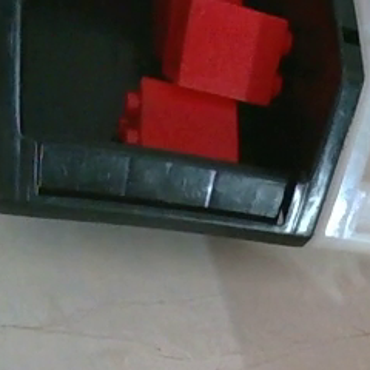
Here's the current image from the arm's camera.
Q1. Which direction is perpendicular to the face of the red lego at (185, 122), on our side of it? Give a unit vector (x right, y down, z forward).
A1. x=0.26, y=-0.46, z=-0.85

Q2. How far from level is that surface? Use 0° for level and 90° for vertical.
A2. 3 deg

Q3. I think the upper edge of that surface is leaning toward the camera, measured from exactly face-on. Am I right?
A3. no

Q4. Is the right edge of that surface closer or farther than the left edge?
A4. farther

